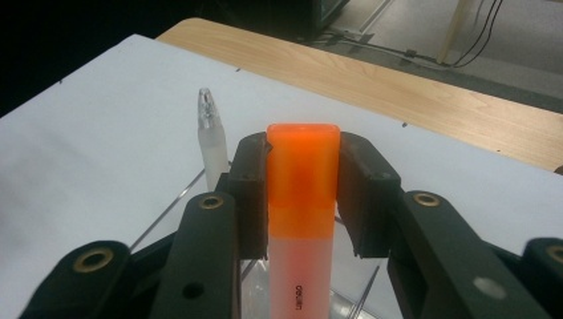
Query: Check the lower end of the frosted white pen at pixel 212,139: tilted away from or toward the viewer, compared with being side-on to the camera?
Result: Away.
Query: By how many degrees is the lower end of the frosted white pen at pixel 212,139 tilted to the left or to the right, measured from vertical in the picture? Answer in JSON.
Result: {"direction": "right", "degrees": 8}
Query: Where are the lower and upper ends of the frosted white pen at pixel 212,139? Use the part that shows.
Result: 219,189 and 204,88
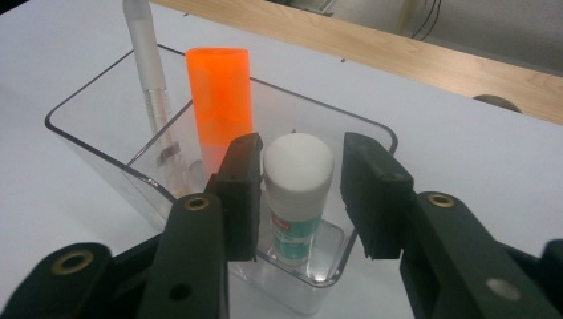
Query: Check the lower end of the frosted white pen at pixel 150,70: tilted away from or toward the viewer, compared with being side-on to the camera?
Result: Away.
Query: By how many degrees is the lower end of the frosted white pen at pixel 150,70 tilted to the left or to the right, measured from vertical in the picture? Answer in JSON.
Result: {"direction": "right", "degrees": 12}
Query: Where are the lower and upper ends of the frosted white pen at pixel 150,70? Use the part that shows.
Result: 164,132 and 134,0
